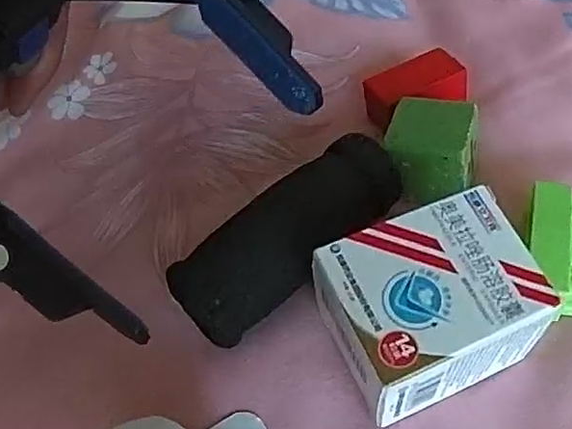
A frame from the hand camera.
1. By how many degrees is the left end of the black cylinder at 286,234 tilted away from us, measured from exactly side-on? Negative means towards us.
-17
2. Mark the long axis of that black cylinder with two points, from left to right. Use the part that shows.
191,320 and 384,151
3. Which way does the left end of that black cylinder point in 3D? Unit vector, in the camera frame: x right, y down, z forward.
x=-0.73, y=0.61, z=-0.30
